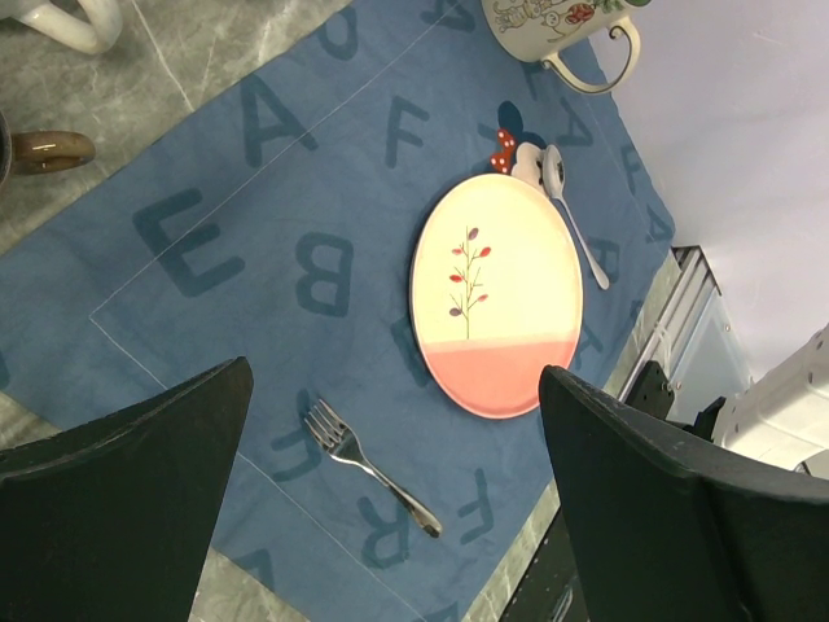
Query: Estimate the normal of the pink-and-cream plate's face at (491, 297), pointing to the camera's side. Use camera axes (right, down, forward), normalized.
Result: [0.58, -0.01, -0.81]
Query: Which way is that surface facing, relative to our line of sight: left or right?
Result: Right
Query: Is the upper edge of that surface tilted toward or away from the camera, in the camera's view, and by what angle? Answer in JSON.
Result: {"direction": "away", "degrees": 3}
